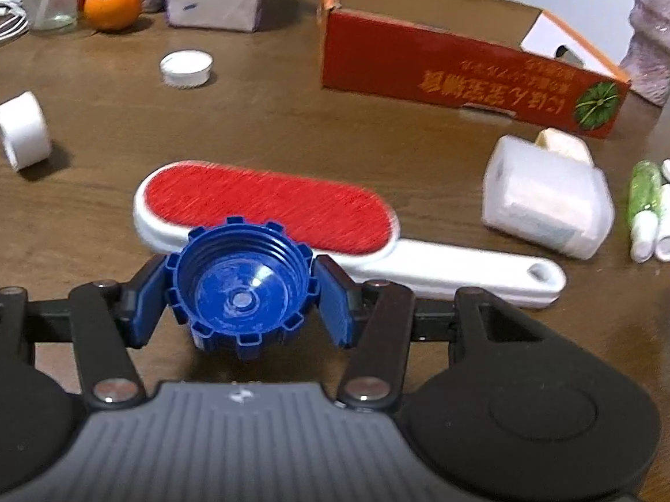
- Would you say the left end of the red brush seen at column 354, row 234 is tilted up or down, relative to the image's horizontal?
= up
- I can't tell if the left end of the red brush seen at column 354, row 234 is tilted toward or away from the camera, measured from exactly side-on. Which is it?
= toward
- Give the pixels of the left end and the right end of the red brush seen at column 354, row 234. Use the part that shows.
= column 144, row 163 and column 562, row 296
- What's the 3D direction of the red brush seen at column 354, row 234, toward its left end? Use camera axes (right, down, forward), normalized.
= x=-0.95, y=-0.31, z=-0.09
